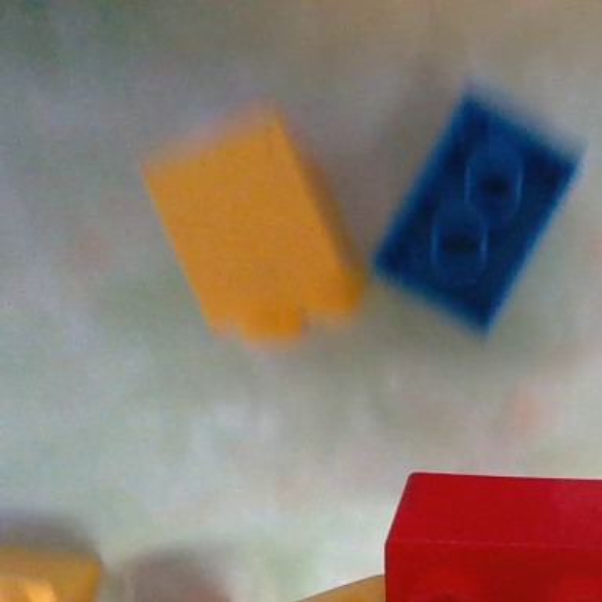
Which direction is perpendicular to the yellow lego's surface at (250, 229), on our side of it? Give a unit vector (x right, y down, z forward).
x=-0.28, y=-0.05, z=-0.96
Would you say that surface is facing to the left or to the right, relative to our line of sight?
left
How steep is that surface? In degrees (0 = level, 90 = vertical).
0 degrees
